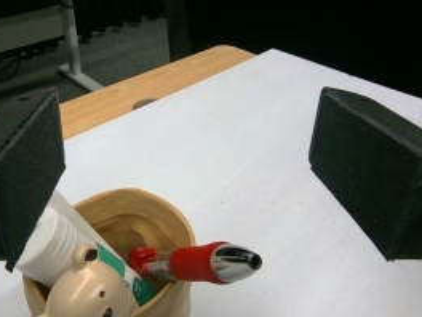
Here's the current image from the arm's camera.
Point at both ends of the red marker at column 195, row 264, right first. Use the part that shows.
column 261, row 262 and column 130, row 266
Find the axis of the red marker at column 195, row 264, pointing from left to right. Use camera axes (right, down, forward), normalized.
[0.39, -0.28, -0.88]
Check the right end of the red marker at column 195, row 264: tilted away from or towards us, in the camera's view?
Towards.
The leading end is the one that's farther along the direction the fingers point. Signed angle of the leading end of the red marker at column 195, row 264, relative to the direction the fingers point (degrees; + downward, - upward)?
40
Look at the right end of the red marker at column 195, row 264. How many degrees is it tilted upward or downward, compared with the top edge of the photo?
Up by 2 deg.
